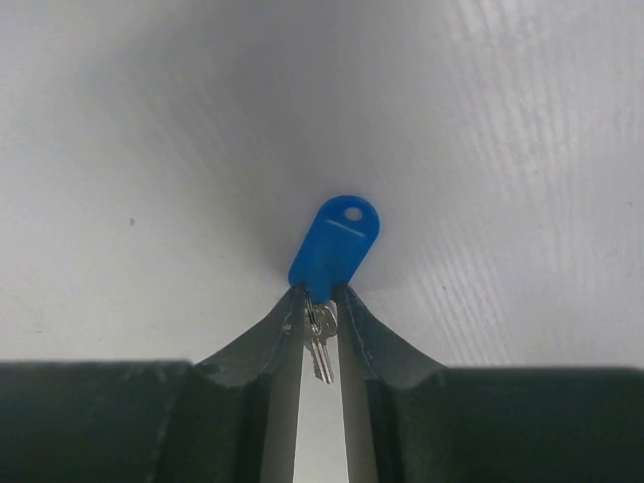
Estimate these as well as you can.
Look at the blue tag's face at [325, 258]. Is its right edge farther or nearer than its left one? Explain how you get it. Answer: Normal (right, down, forward): [-0.17, 0.54, -0.82]
Result: nearer
